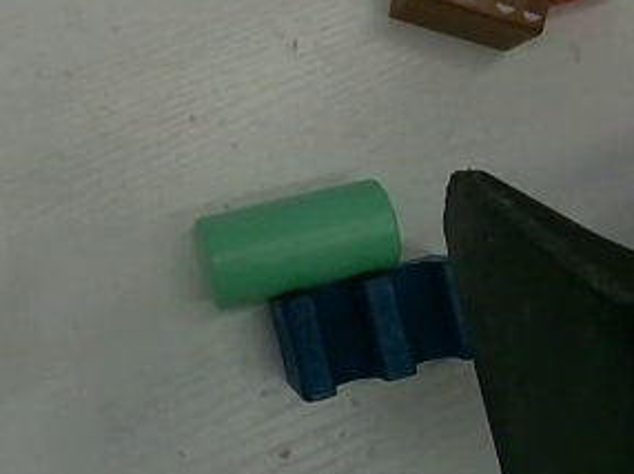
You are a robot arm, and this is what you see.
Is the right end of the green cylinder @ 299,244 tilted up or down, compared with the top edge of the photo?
Up.
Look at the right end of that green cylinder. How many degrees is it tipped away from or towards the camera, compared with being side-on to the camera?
Away from the camera by 10°.
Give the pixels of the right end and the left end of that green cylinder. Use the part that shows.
397,221 and 202,266
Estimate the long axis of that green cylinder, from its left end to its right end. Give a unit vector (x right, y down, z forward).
[0.95, -0.23, 0.19]
